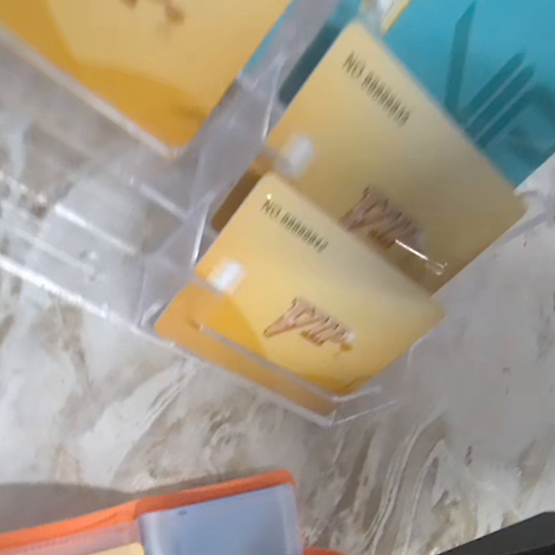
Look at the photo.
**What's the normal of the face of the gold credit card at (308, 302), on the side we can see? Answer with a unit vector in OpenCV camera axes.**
(0.26, 0.57, -0.78)

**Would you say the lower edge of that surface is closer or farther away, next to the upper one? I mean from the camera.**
farther away

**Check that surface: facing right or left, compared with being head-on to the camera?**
right

